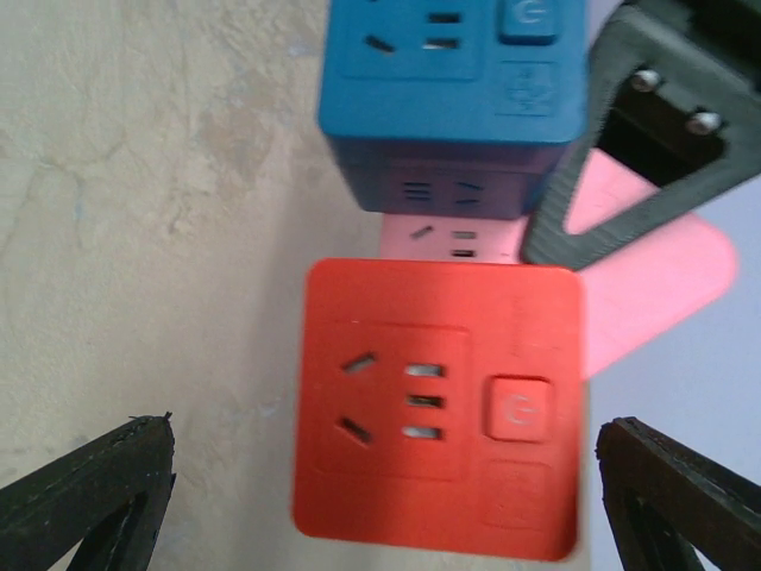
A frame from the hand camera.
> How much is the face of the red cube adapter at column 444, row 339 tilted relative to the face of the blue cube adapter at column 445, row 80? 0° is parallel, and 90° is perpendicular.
3°
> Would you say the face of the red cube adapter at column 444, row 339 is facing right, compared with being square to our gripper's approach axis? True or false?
false
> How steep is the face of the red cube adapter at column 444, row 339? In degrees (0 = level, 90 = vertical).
56°
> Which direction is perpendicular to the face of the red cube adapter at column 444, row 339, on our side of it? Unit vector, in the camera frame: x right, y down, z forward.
[-0.15, -0.10, -0.98]
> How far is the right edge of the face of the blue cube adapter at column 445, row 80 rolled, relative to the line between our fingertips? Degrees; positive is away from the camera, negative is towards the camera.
-7
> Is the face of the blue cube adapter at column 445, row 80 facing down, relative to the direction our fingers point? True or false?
false
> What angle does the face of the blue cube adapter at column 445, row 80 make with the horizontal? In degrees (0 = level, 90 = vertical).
55°
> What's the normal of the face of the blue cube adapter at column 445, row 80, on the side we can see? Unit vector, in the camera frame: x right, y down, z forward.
[-0.13, -0.05, -0.99]
